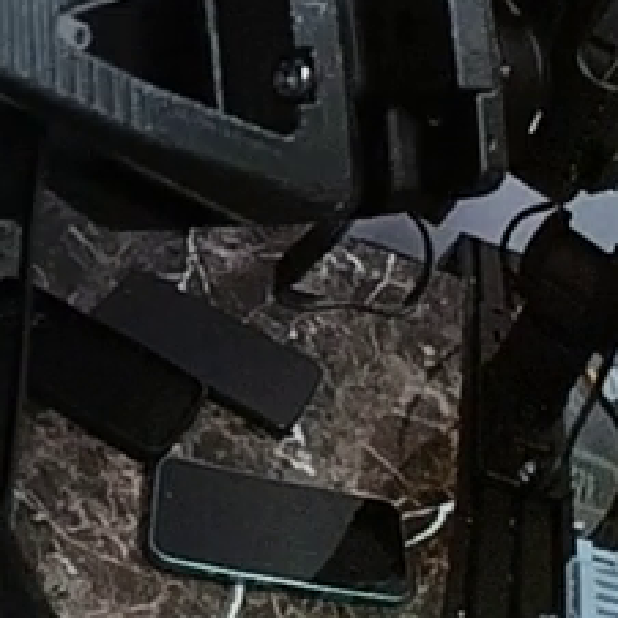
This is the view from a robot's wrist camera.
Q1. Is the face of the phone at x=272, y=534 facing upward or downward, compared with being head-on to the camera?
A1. up

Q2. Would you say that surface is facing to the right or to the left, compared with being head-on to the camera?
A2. right

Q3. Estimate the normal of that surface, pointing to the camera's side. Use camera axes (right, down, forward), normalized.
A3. [0.34, -0.79, -0.52]

